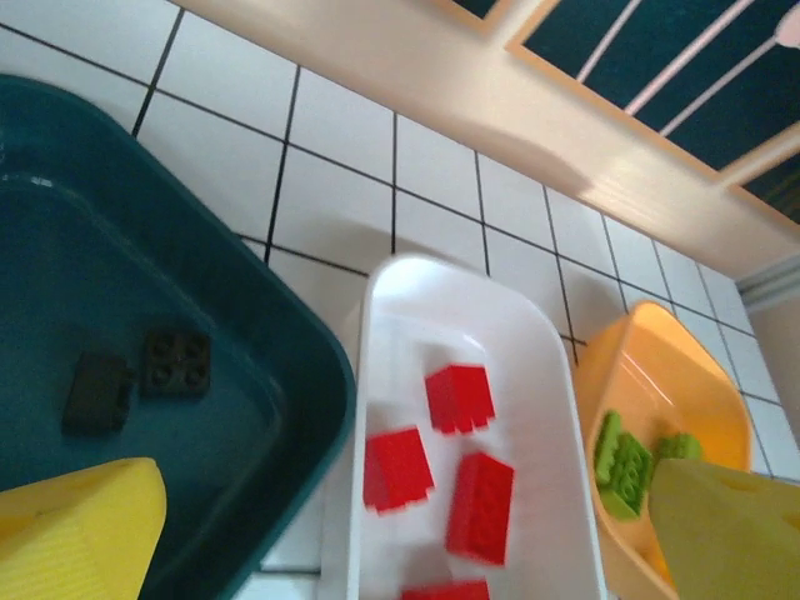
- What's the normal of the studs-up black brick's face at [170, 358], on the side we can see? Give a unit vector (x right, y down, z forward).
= (0.50, -0.33, -0.80)
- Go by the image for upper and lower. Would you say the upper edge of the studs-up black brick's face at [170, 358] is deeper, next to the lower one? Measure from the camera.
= Yes
